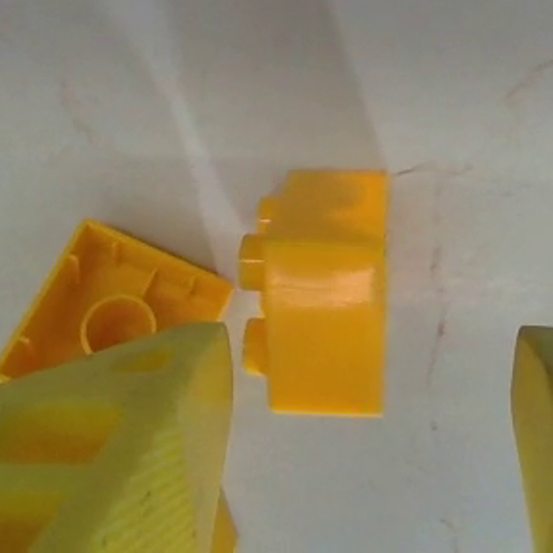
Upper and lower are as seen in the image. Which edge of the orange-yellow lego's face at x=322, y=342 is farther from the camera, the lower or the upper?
The lower edge.
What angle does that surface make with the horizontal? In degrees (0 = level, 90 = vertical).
1 degree.
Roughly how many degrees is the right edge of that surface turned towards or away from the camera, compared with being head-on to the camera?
Towards the camera by 6 degrees.
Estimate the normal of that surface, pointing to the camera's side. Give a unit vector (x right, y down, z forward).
[-0.15, 0.46, -0.87]
